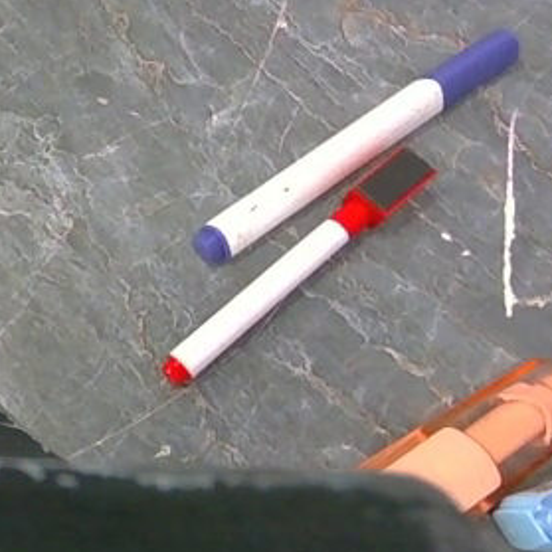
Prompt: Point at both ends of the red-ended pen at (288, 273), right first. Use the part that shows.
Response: (421, 159) and (166, 376)

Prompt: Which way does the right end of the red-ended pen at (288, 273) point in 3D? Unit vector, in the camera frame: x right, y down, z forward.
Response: (0.69, -0.65, 0.32)

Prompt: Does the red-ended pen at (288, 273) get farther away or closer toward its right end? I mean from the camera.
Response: Farther away

